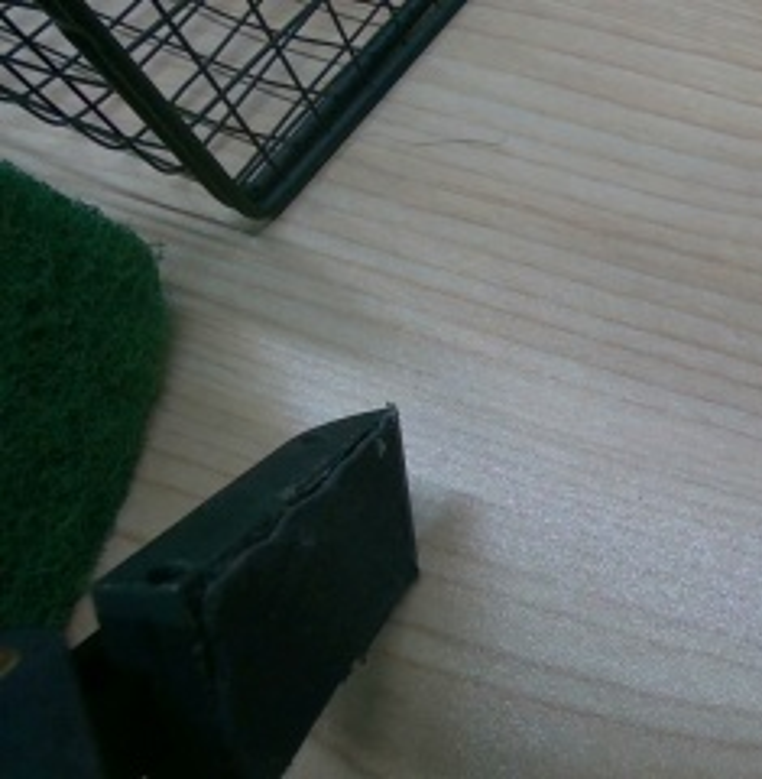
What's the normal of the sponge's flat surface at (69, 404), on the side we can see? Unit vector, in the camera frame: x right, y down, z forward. (0.94, 0.00, -0.35)
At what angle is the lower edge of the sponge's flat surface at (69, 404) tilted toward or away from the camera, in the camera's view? 1 degree away.
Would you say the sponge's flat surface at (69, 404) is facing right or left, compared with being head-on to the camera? Right.
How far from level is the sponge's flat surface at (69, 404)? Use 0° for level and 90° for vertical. 87 degrees.
